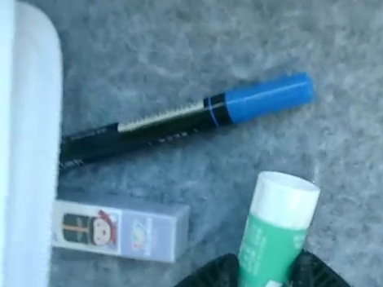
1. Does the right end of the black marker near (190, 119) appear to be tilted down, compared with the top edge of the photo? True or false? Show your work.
Ends: right (312, 82); left (55, 159)
Result: false
